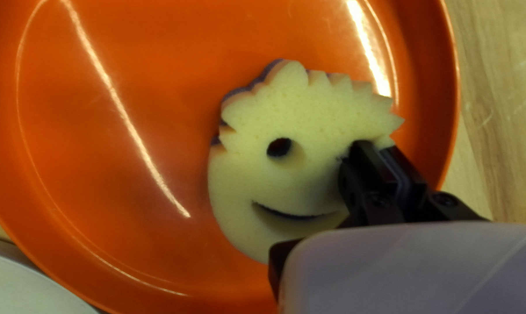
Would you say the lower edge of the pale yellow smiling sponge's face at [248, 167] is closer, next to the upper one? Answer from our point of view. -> No
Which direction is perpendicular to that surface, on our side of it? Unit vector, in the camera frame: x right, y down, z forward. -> [0.02, 0.38, -0.92]
